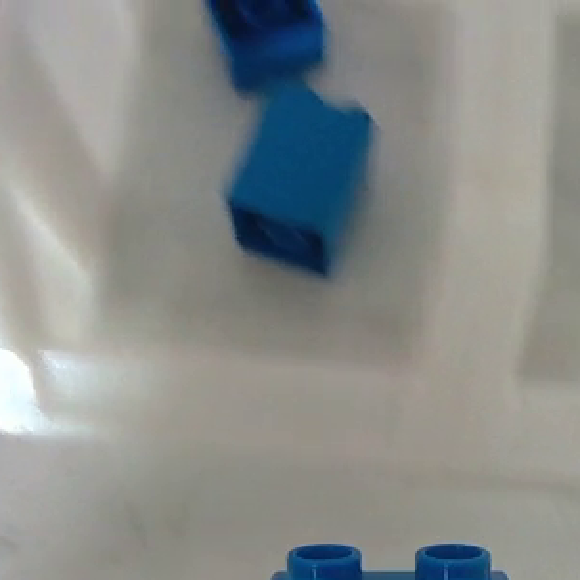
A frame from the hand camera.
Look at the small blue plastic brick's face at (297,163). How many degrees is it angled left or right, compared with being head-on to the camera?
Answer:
Left by 7 degrees
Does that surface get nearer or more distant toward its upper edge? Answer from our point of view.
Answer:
More distant
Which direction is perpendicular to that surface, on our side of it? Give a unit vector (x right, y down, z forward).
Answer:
[-0.11, -0.42, -0.90]
